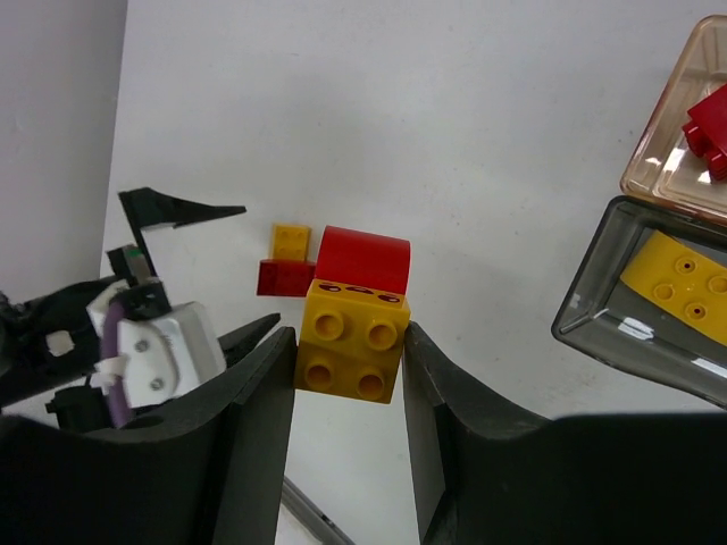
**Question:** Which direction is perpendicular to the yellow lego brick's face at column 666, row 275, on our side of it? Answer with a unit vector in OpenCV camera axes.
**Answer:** (-0.68, -0.03, -0.73)

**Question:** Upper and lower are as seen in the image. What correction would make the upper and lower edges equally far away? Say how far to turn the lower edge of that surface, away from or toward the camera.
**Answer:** turn it 2° away from the camera

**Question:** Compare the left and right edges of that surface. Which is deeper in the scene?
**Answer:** left

